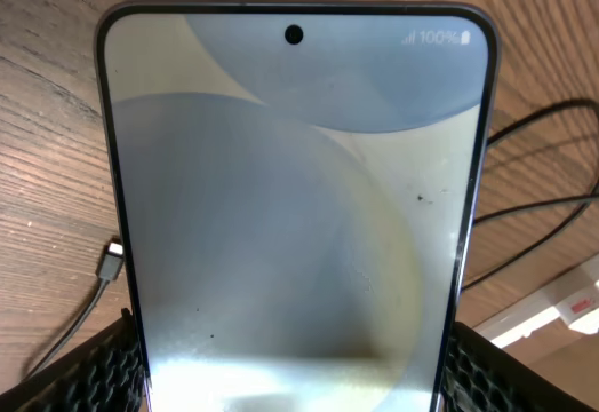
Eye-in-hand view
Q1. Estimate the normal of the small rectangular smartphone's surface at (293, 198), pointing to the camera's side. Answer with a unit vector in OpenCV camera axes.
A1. [-0.02, 0.32, -0.95]

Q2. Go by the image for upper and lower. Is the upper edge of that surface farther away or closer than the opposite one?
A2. Closer.

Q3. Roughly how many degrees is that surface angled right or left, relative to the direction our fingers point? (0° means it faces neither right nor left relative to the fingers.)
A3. 1 deg left.

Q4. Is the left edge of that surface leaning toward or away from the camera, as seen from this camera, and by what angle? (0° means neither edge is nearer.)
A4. 2 deg away from the camera.

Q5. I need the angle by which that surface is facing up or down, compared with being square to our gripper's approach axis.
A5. 8 deg up.

